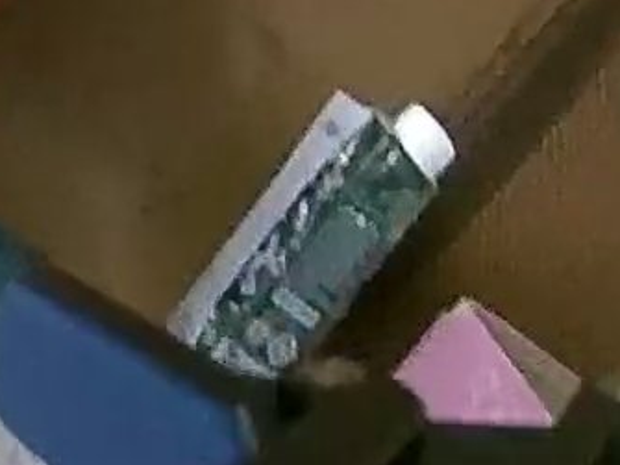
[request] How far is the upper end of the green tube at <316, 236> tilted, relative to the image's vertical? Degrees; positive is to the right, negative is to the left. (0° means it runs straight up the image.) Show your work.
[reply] Ends: upper <420, 102>; lower <205, 366>
Result: 39
